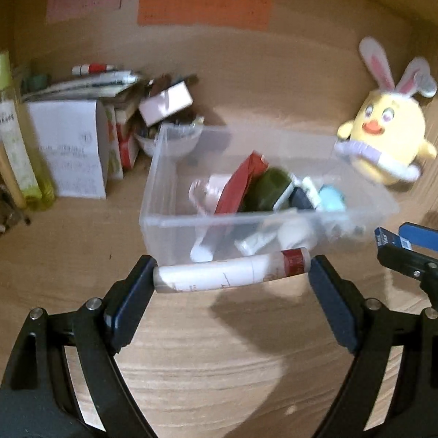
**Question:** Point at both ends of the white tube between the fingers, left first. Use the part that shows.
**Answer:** (153, 281) and (310, 258)

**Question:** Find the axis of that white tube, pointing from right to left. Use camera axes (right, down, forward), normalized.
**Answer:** (-0.99, 0.12, -0.05)

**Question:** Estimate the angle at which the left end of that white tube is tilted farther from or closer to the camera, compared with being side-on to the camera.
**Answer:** 5° closer

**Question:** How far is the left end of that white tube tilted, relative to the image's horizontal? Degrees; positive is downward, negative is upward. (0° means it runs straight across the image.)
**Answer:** 8

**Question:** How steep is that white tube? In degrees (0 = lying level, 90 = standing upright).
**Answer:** 7°

